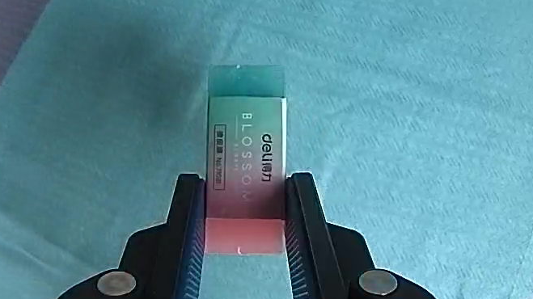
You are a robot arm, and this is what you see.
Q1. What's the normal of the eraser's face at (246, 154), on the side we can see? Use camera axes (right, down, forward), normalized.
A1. x=0.05, y=-0.13, z=-0.99

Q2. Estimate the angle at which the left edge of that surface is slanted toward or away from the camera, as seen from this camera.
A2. 1 degree toward the camera

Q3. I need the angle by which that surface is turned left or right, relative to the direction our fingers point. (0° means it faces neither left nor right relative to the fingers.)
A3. 0 degrees

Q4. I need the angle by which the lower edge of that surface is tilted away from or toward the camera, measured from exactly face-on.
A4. 7 degrees toward the camera

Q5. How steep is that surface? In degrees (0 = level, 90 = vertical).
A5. 13 degrees

